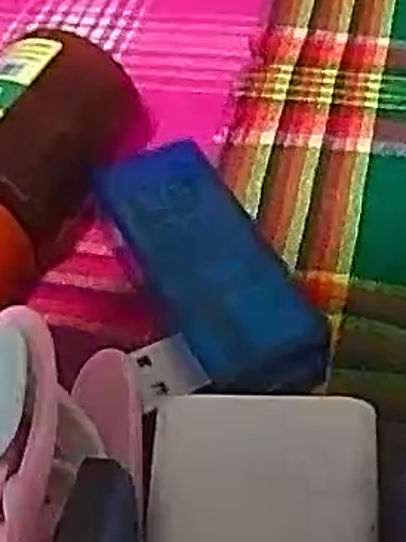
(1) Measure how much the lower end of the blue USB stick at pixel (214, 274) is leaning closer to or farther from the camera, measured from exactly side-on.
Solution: 34° closer to the camera
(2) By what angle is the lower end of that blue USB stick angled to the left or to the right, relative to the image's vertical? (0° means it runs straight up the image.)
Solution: 32° to the right
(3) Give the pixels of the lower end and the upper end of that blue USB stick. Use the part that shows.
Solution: (293, 402) and (135, 146)
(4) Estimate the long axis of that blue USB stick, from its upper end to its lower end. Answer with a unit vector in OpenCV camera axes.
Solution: x=0.44, y=0.71, z=-0.55
